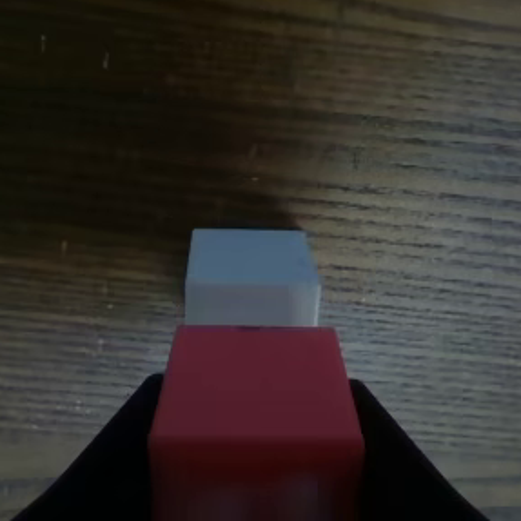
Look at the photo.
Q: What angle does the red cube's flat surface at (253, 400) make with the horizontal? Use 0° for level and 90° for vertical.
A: 87°.
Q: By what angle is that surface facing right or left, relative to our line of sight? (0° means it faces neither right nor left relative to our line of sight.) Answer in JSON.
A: {"direction": "right", "degrees": 2}
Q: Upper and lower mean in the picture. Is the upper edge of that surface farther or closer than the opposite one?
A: Farther.
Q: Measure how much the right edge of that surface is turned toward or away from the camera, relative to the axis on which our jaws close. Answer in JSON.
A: {"direction": "none", "degrees": 0}
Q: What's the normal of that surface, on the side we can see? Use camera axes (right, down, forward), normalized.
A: x=0.03, y=-0.89, z=-0.46
